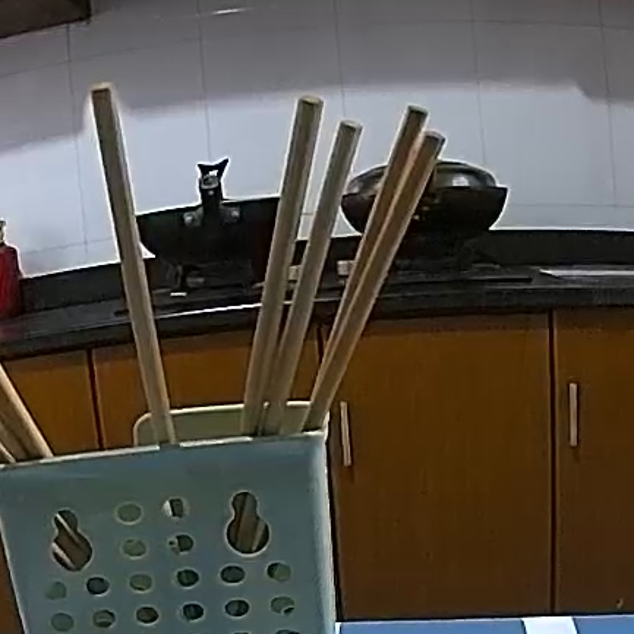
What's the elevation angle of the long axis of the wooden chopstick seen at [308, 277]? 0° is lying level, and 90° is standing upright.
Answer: 63°
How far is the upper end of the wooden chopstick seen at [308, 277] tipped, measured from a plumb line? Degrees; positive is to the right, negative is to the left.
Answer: 18
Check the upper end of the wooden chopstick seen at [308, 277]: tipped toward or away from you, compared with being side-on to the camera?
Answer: toward
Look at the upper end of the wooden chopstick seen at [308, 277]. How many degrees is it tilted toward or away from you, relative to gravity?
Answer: 22° toward
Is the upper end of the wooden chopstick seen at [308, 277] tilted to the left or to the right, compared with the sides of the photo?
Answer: right
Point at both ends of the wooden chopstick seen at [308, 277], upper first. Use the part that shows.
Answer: [353, 122] and [266, 435]
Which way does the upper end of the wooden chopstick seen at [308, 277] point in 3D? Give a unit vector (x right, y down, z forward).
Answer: [0.24, -0.88, -0.41]
